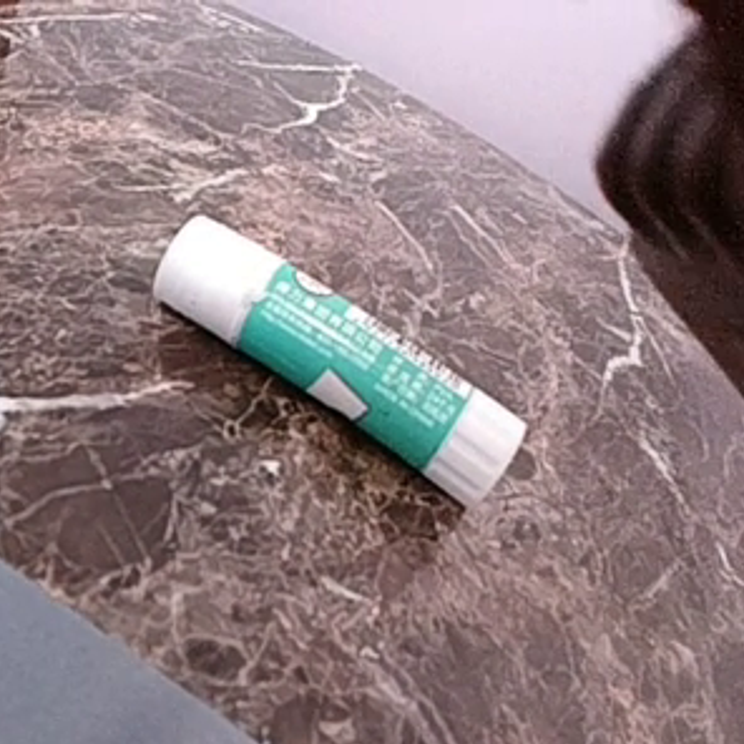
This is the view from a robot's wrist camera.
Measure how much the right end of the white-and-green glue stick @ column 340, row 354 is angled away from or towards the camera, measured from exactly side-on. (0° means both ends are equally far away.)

Towards by 4°

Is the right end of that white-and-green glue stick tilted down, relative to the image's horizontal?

Yes

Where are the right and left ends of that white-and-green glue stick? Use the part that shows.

column 504, row 472 and column 168, row 249

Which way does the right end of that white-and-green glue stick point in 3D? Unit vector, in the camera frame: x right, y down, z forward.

(0.84, 0.55, -0.03)

